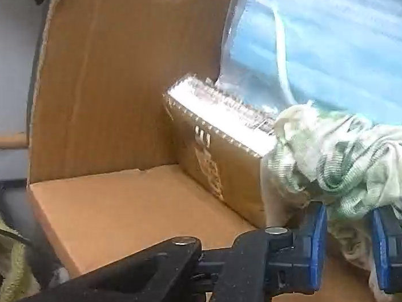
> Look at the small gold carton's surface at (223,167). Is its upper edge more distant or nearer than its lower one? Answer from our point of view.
Nearer.
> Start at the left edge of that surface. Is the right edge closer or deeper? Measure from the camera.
Closer.
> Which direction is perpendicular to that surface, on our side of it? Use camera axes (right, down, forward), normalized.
x=-0.78, y=0.45, z=-0.44
